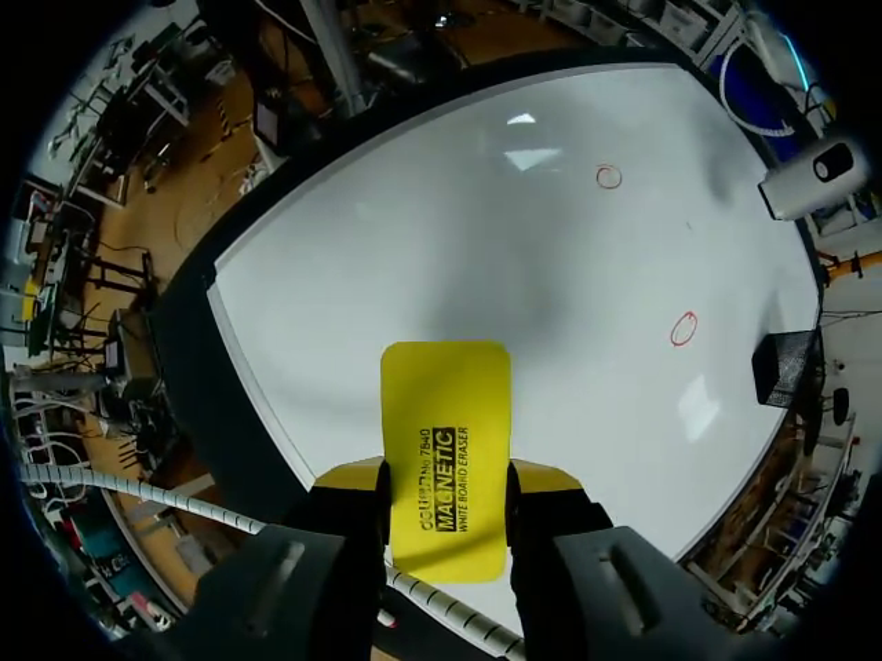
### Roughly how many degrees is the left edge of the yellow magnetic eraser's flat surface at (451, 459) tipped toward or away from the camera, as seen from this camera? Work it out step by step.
Normal (right, down, forward): [-0.05, -0.19, -0.98]
Result: 1° away from the camera

